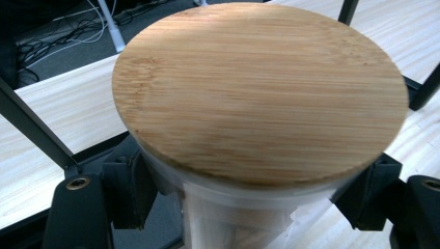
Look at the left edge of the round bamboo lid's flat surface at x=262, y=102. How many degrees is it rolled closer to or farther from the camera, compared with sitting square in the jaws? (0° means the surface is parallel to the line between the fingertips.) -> 1° farther from the camera
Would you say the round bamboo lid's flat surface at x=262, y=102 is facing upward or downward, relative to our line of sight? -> upward
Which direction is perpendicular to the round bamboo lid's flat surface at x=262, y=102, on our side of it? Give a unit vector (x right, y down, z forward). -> [-0.01, -0.58, -0.81]
